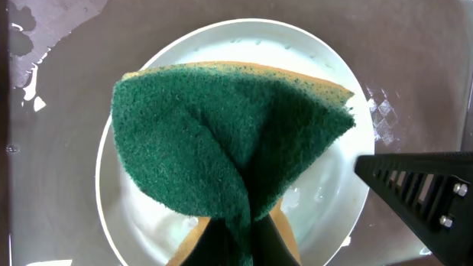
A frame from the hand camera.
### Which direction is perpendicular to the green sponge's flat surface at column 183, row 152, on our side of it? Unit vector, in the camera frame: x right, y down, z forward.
x=-0.11, y=0.11, z=-0.99

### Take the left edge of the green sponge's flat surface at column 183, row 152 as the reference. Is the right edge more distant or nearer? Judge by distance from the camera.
Nearer

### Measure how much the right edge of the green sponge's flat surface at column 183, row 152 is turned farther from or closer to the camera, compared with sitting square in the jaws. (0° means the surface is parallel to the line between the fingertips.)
5° closer to the camera

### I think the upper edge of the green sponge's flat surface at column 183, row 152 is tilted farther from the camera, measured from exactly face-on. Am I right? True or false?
False

